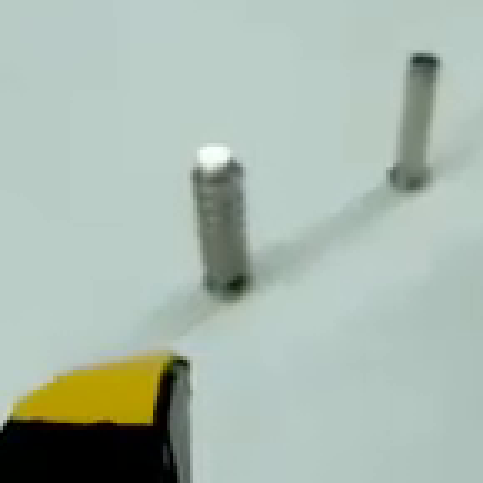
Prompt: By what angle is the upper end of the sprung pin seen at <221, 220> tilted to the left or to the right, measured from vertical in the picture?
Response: 5° left

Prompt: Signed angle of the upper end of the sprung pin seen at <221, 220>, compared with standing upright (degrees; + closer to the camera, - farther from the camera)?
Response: -2

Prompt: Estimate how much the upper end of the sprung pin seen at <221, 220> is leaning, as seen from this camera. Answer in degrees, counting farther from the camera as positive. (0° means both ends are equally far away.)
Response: -46

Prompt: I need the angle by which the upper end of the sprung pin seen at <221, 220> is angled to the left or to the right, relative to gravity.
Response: 1° right

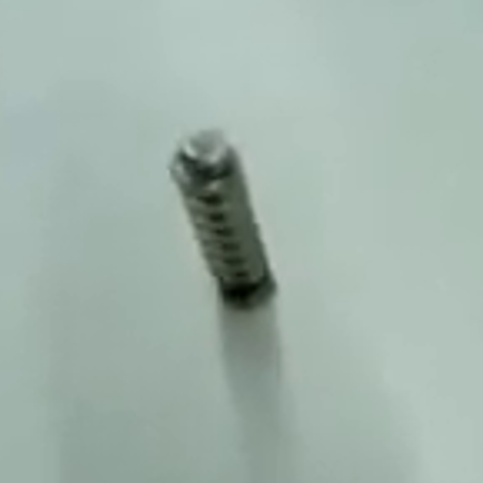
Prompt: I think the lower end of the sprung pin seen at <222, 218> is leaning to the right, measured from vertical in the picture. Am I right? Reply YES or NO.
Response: YES

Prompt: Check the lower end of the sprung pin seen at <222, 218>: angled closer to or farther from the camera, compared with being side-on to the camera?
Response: farther

